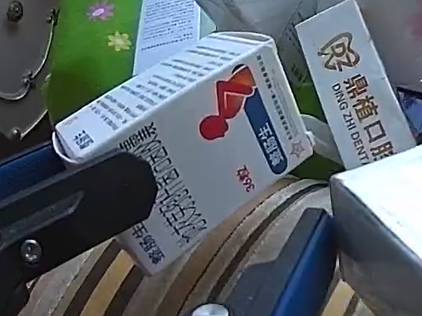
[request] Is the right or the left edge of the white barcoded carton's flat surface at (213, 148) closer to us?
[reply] the left edge
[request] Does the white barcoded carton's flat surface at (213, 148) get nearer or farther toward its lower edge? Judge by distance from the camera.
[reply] farther
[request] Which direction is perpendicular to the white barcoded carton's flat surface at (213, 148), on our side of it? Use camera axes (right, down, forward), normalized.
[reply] [0.42, 0.20, -0.88]
